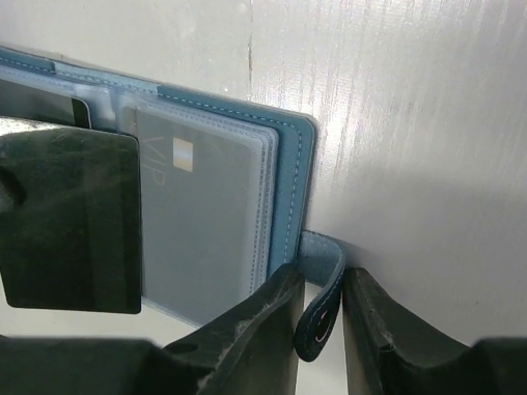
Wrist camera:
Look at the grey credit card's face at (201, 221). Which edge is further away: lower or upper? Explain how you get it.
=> Normal (right, down, forward): [-0.41, 0.36, -0.84]
Result: the lower edge
